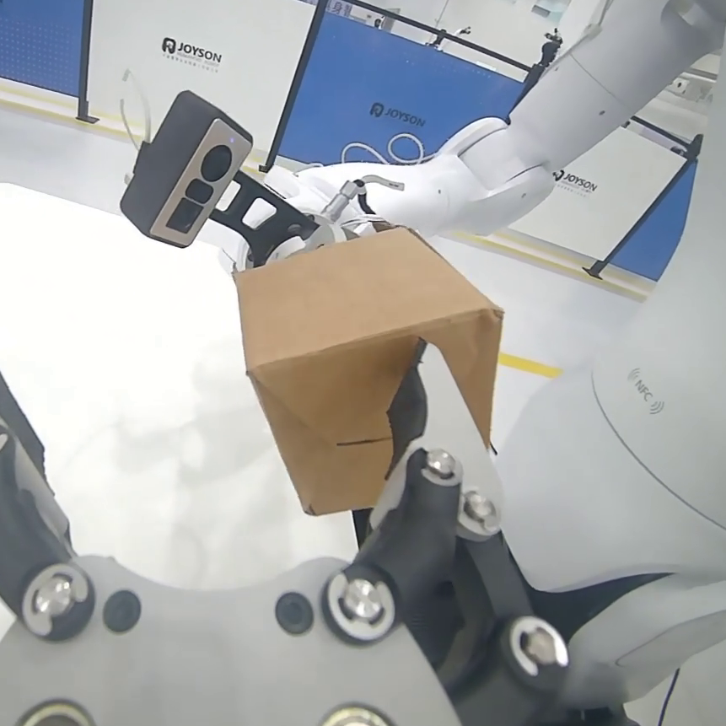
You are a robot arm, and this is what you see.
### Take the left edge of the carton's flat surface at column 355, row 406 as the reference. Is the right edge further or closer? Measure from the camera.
Further.

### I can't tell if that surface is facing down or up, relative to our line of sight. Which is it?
Down.

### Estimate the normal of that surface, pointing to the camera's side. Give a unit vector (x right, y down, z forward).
x=0.29, y=0.61, z=-0.74

